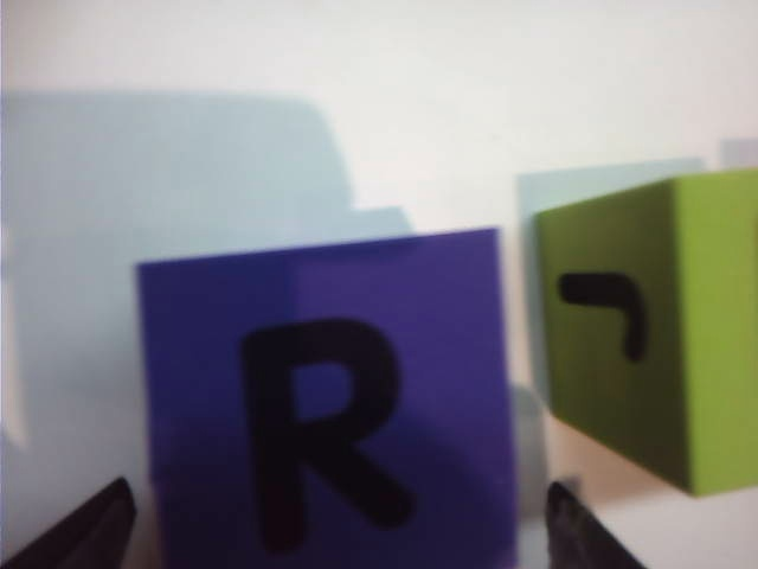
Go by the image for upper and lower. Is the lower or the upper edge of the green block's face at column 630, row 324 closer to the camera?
Upper.
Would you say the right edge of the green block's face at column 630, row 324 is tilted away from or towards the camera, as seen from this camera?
Towards.
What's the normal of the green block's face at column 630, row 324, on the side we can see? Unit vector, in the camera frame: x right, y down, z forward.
[-0.99, 0.09, -0.13]
